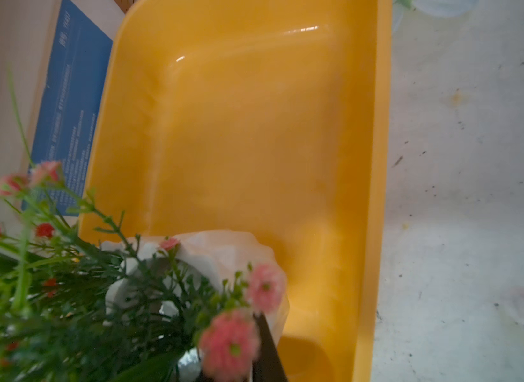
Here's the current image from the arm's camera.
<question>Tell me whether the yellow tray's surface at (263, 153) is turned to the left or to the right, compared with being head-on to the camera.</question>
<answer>left</answer>
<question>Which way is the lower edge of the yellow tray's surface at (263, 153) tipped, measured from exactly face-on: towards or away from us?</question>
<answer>towards</answer>
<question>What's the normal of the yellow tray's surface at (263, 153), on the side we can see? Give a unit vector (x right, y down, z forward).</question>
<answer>[-0.30, -0.15, -0.94]</answer>
